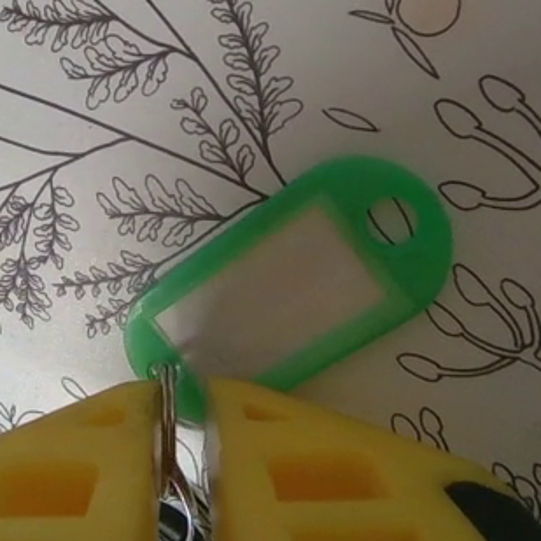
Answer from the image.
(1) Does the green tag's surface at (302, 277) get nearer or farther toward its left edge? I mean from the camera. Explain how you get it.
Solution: Normal (right, down, forward): x=-0.23, y=0.34, z=-0.91
Result: farther
